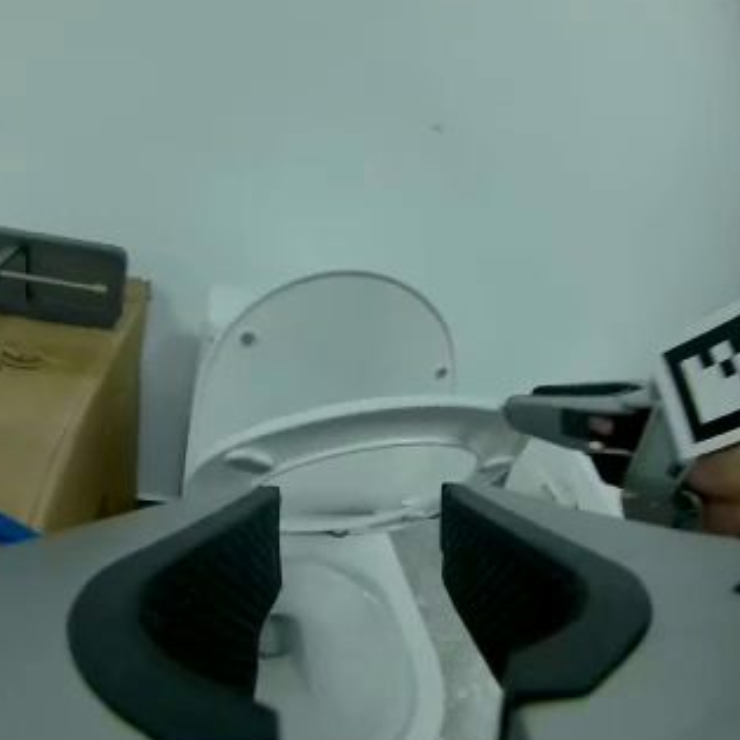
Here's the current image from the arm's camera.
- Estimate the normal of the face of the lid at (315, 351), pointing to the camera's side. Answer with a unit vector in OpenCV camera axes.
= [0.35, 0.47, -0.81]
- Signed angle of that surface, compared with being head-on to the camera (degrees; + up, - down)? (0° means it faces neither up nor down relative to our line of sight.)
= -26
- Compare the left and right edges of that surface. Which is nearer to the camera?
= left
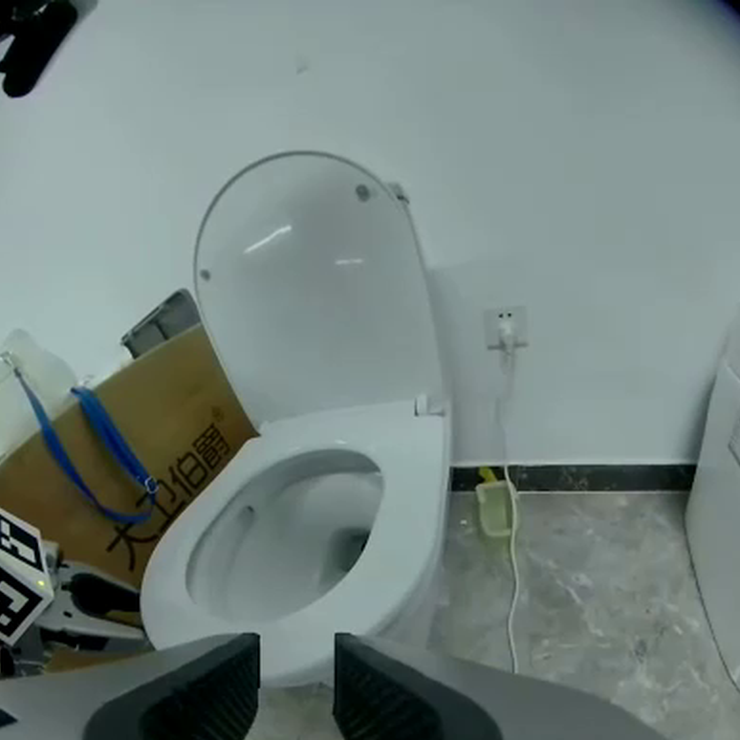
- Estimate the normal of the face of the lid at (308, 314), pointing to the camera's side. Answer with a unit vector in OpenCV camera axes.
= [-0.23, 0.30, -0.93]
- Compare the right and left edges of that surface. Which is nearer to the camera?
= right
